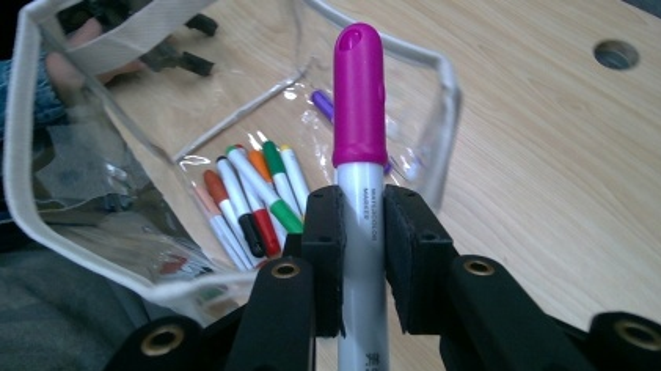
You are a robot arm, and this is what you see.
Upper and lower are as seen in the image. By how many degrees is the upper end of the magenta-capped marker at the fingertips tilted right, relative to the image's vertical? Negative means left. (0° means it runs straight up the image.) -2
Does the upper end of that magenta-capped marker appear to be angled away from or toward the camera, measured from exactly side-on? Away from the camera
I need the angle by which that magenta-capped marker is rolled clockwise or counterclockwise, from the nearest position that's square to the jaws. Counterclockwise by 2 degrees
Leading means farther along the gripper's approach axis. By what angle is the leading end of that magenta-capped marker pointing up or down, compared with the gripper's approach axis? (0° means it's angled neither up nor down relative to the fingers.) Up by 63 degrees
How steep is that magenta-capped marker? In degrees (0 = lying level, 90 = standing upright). 15 degrees
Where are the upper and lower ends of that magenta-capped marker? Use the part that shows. (358, 24) and (364, 165)
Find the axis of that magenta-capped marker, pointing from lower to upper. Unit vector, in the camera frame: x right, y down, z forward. [-0.02, -0.99, 0.16]
